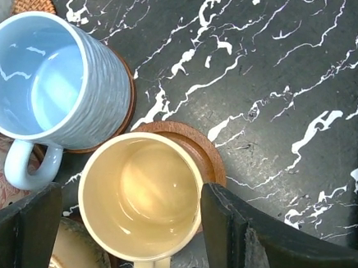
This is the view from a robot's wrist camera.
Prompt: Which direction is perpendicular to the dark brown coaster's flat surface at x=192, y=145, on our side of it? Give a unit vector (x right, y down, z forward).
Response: x=-0.12, y=-0.08, z=-0.99

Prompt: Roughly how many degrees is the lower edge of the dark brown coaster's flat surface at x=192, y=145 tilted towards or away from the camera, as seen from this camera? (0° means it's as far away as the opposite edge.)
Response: Towards by 2°

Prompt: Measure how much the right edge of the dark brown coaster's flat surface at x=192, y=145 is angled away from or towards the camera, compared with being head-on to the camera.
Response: Towards by 4°

